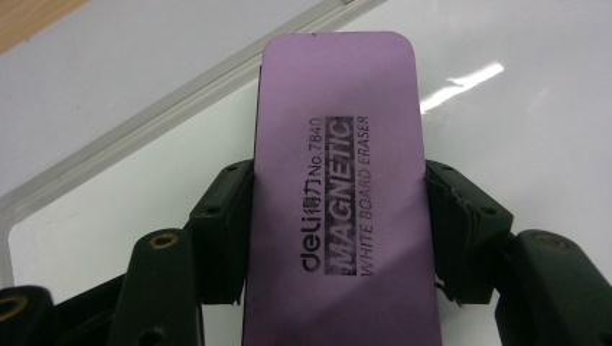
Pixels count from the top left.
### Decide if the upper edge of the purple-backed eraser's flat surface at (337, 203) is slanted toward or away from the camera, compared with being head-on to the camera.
away from the camera

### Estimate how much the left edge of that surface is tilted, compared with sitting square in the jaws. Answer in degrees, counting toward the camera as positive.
-3

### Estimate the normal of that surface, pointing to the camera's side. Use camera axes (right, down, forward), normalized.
(-0.06, -0.27, -0.96)

